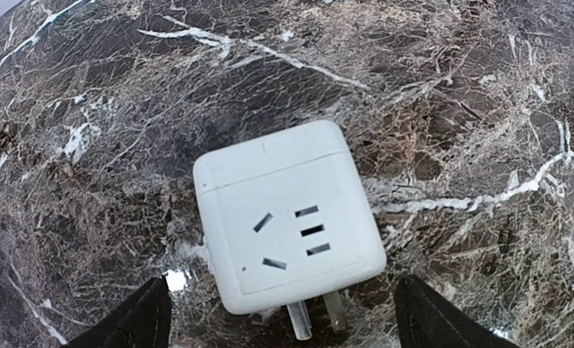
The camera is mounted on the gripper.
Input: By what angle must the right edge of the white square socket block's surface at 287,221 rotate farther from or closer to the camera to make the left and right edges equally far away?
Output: turn it 3° farther from the camera
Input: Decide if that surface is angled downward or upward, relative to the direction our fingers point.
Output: up
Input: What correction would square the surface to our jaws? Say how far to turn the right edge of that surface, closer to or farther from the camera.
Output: turn it 3° farther from the camera
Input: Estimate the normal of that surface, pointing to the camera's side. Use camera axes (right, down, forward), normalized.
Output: [-0.05, -0.24, -0.97]
